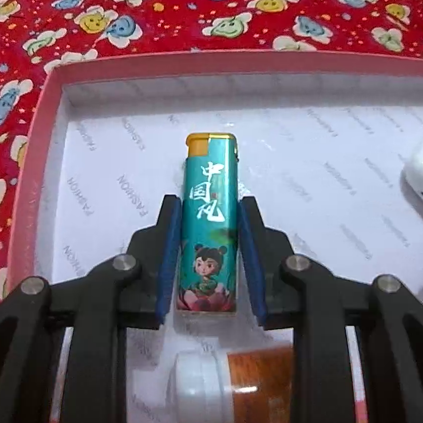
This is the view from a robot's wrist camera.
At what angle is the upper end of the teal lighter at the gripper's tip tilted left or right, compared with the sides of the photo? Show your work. Ends: upper 212,132; lower 205,312
Result: right by 2°
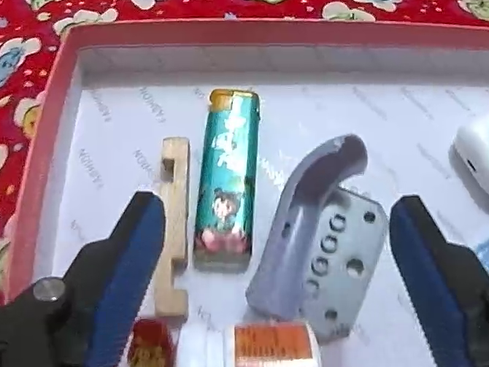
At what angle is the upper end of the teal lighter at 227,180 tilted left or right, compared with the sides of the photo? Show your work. Ends: upper 236,89; lower 219,270
Result: right by 5°
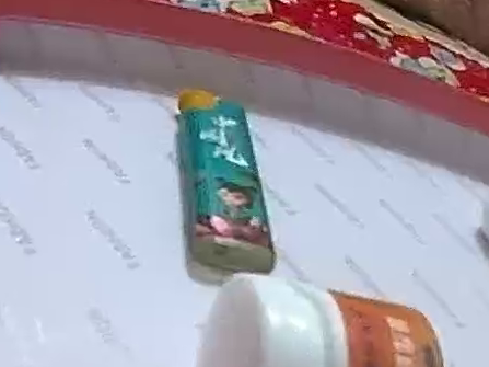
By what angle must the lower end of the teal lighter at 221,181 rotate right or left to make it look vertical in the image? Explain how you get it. Ends: lower 233,276; upper 206,88
Result: turn it left by 8°
